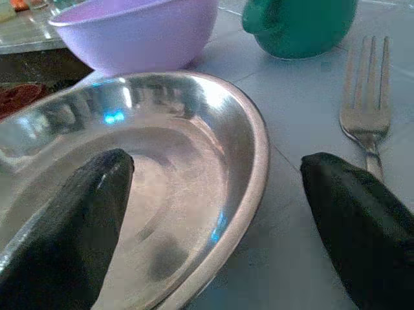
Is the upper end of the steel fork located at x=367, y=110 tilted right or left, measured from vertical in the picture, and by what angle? 1 degree left
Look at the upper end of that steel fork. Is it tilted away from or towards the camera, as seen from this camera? away
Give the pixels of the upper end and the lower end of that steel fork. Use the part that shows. x=366, y=36 and x=368, y=180
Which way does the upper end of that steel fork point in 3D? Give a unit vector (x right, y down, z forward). (0.40, -0.66, 0.64)
